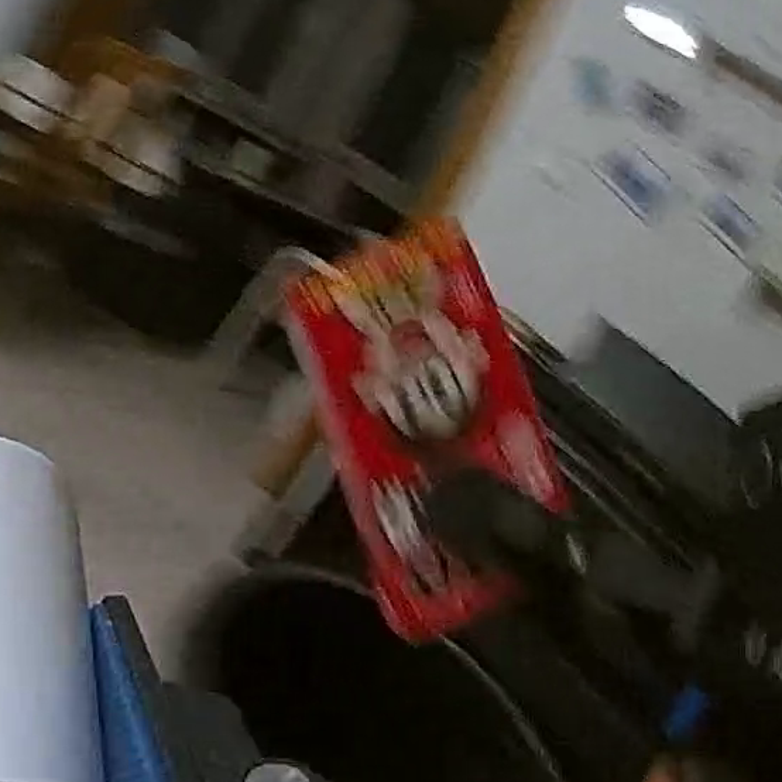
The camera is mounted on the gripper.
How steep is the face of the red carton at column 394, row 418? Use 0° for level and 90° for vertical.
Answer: 78°.
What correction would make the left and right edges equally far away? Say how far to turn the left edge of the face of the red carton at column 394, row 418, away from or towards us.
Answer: Turn it 8° towards us.
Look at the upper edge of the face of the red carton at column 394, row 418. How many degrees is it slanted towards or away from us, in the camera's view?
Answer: 4° away.
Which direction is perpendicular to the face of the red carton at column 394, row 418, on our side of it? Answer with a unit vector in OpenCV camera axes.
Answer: [-0.14, -0.11, -0.98]
